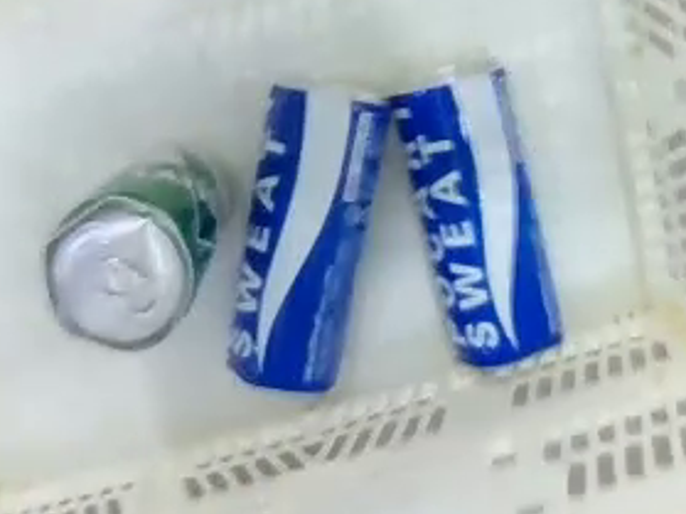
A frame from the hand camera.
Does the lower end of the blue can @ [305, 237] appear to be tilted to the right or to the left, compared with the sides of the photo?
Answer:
Left.
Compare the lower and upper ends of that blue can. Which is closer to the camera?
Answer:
Upper.
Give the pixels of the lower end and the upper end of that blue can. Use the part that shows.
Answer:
[284, 389] and [331, 87]
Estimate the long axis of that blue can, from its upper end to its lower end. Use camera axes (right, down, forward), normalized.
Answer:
(-0.16, 0.97, 0.17)
